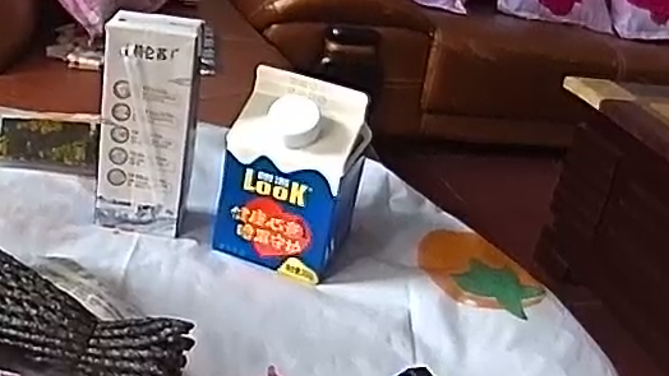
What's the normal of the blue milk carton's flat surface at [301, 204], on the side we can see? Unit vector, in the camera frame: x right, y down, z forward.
[-0.26, 0.34, -0.90]
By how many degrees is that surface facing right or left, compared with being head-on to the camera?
Left by 19 degrees
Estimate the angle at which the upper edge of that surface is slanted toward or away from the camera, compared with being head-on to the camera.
Toward by 22 degrees
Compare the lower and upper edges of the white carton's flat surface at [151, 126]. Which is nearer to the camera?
Upper
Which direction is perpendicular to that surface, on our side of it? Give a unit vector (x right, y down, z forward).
[0.03, 0.41, -0.91]
